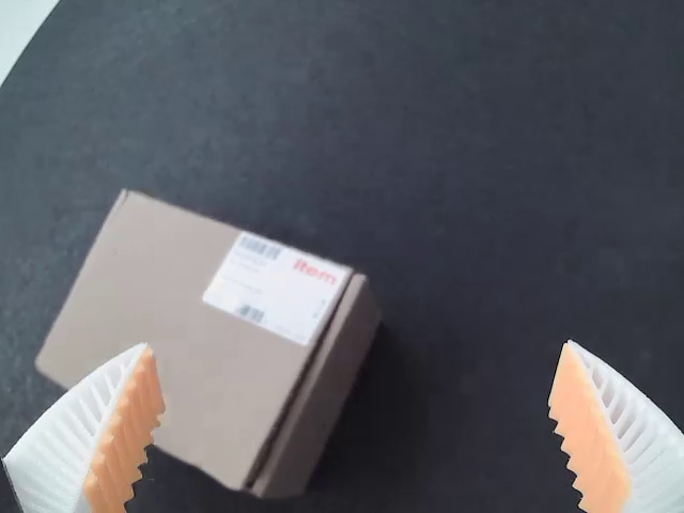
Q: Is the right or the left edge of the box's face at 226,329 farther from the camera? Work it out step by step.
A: Normal (right, down, forward): (-0.17, -0.43, -0.89)
Result: left
